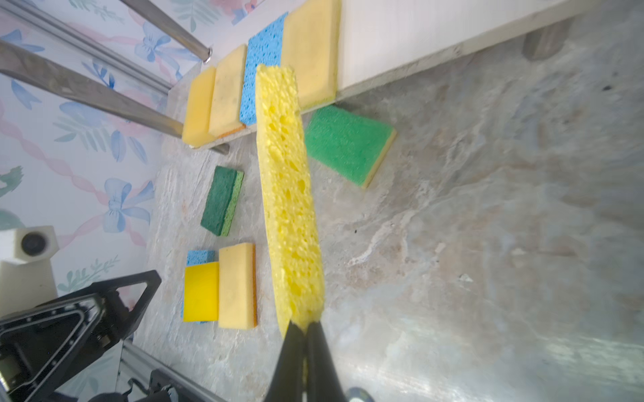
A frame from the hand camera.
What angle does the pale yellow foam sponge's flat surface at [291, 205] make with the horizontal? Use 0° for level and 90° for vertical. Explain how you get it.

Normal (right, down, forward): [0.28, -0.21, -0.94]
Up: [-0.54, -0.18, -0.82]
Result: 49°

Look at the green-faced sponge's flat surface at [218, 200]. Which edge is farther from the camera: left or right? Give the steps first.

Normal (right, down, forward): [-0.53, -0.17, -0.83]
Result: the left edge

